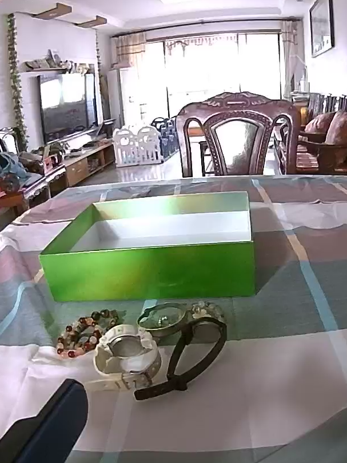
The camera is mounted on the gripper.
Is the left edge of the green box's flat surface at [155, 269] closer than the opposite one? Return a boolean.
false

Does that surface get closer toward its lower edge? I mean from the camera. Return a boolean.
false

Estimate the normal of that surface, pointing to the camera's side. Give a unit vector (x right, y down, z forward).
x=-0.14, y=0.41, z=-0.90

